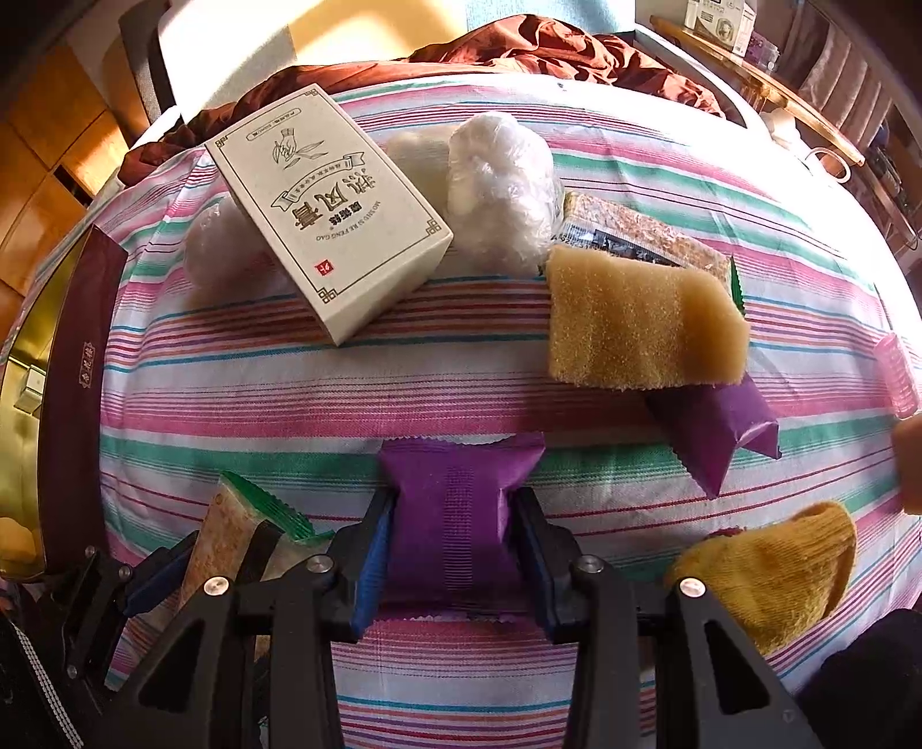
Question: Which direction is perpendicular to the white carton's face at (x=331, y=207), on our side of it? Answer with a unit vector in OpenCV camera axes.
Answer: x=0.25, y=-0.07, z=-0.97

